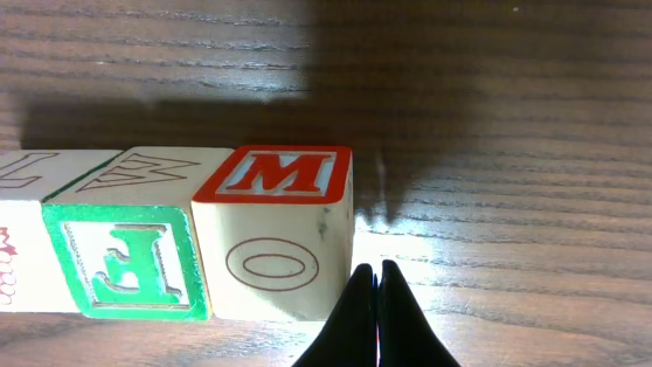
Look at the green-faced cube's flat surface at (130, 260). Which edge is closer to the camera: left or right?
the right edge
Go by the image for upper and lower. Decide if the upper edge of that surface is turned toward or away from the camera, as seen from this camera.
toward the camera
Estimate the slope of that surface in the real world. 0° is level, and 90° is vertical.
2°
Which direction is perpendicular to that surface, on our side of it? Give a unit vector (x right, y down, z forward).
[-0.12, 0.43, -0.90]
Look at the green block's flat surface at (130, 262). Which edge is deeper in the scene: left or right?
the left edge
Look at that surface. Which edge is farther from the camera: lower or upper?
the lower edge
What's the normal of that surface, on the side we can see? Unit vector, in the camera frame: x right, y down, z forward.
[-0.12, 0.43, -0.89]
